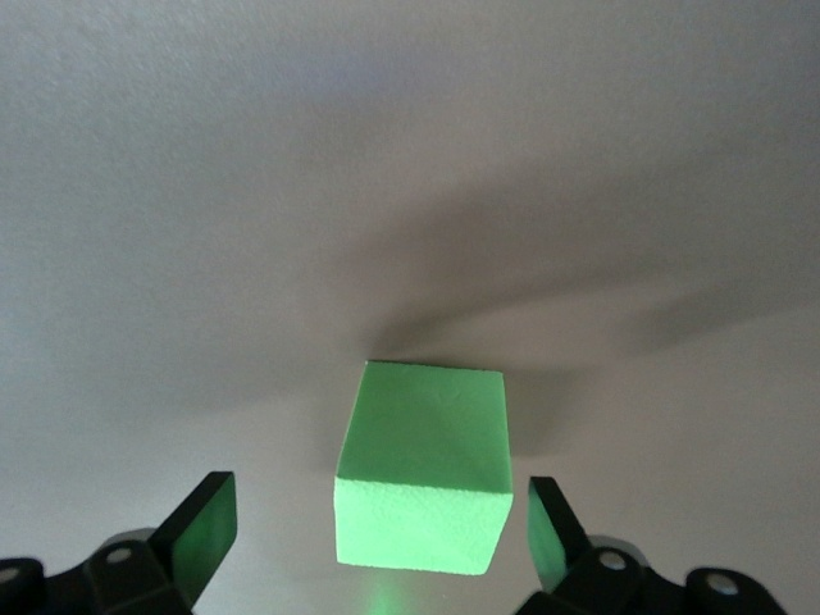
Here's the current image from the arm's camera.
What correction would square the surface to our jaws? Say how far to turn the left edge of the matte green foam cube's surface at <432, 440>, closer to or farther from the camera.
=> turn it farther from the camera by 5°
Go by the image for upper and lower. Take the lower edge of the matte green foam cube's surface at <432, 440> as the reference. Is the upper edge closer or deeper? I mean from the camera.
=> deeper
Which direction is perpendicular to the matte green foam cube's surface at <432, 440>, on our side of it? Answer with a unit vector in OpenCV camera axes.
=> [0.06, -0.79, -0.61]
